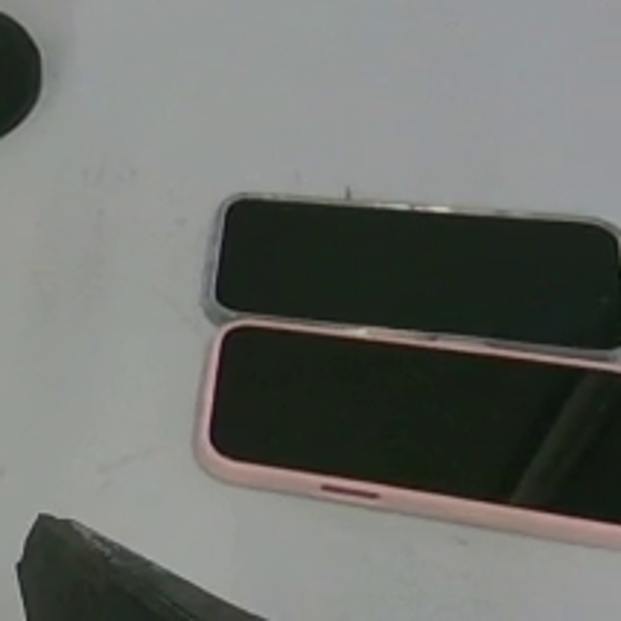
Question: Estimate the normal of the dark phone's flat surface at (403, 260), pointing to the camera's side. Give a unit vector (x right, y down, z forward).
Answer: x=0.16, y=-0.66, z=-0.74

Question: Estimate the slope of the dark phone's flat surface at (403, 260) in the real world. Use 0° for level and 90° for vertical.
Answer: 1 deg

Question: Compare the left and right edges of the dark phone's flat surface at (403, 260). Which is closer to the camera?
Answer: left

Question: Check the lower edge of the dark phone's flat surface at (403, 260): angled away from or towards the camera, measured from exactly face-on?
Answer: towards

